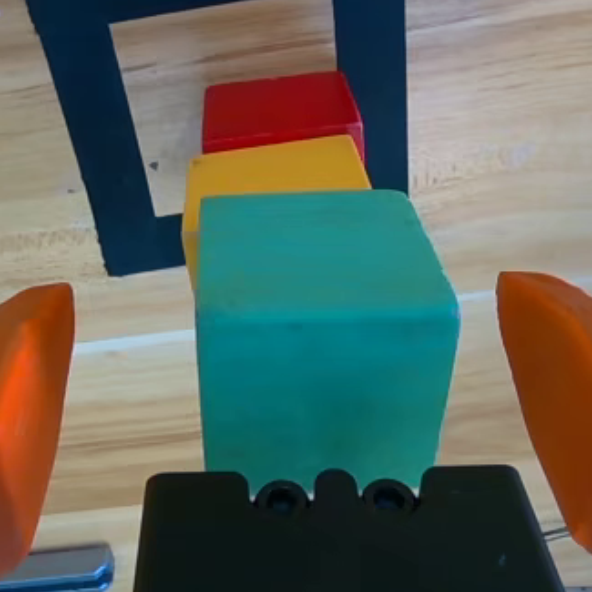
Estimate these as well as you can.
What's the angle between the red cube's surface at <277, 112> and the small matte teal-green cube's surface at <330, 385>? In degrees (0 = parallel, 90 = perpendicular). 81°
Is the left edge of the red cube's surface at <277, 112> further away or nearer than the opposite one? Further away
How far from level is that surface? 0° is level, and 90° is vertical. 89°
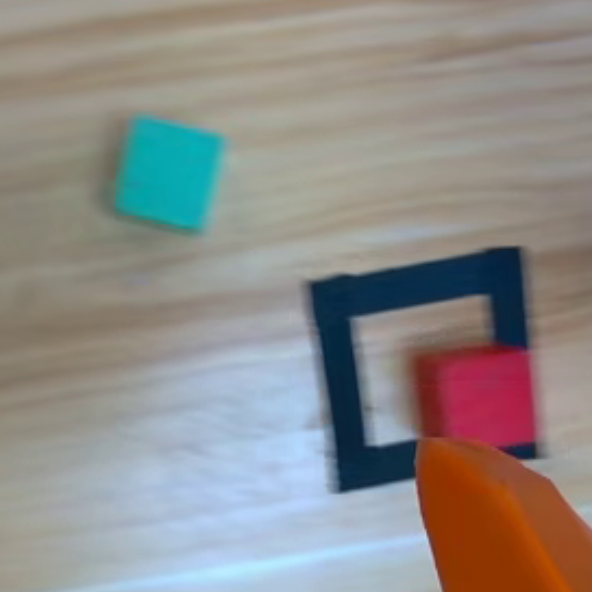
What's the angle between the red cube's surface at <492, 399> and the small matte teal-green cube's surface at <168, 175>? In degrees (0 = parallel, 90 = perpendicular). 3°
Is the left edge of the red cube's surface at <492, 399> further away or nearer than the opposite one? Nearer
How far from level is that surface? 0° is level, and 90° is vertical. 3°
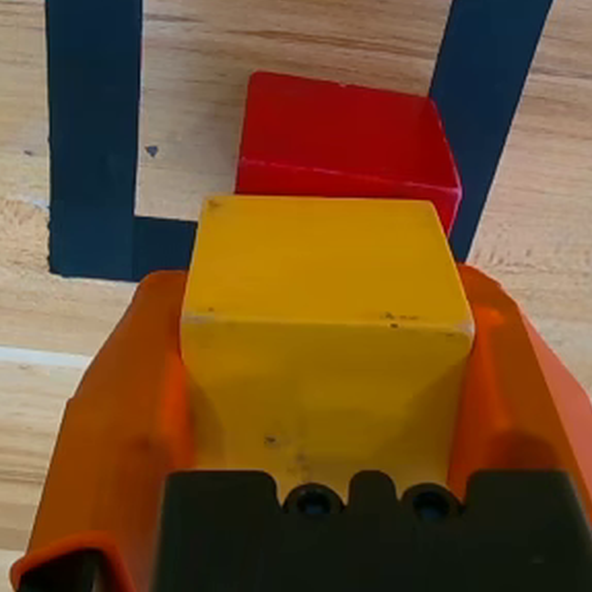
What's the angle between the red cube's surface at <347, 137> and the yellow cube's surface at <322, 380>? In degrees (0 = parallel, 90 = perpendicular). 87°
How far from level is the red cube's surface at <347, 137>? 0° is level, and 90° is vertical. 90°
